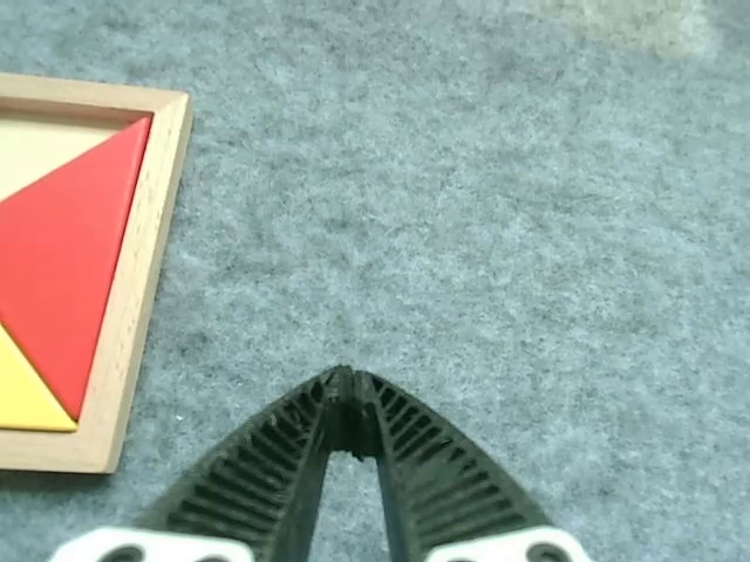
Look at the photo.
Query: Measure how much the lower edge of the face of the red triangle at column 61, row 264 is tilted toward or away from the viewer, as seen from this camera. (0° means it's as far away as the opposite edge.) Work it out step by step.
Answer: Normal (right, down, forward): (0.11, -0.34, -0.93)
Result: Toward the viewer by 23°.
